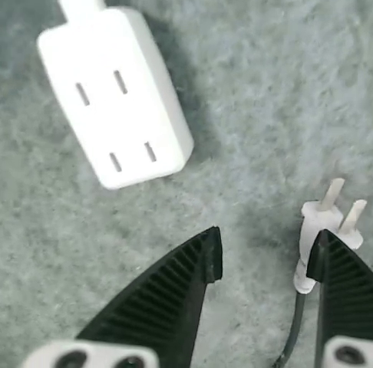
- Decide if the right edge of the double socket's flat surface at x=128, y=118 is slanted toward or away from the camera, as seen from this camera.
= toward
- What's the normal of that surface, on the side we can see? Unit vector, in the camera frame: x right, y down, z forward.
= x=-0.16, y=0.41, z=-0.90
